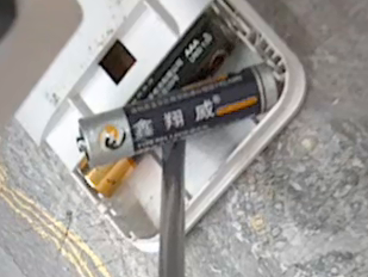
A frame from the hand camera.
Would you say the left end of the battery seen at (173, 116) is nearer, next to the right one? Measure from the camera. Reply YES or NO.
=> NO
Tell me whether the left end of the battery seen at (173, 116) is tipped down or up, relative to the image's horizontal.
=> down
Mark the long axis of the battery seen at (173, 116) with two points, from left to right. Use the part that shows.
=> (82, 147) and (267, 85)
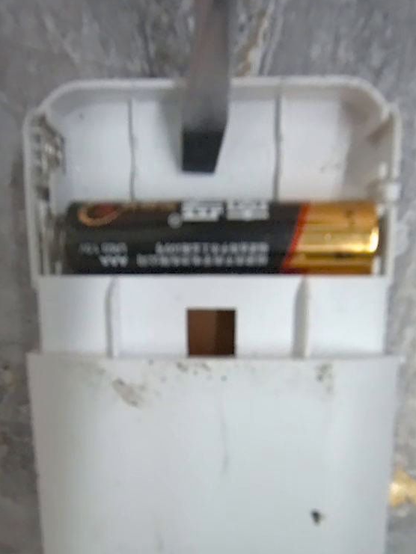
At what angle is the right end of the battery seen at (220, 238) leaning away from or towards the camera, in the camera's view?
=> 1° away
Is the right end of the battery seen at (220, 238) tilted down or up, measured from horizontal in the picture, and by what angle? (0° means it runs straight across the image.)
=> 1° down
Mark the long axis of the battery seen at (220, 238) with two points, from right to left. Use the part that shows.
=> (379, 242) and (61, 235)
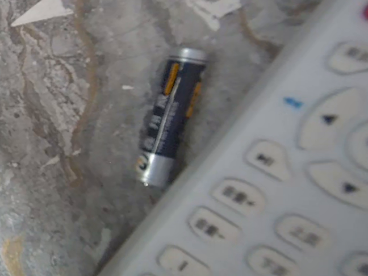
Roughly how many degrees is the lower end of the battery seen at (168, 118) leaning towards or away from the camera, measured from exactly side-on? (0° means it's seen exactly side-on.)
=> 1° away
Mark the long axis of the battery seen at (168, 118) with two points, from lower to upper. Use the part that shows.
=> (148, 186) and (190, 47)
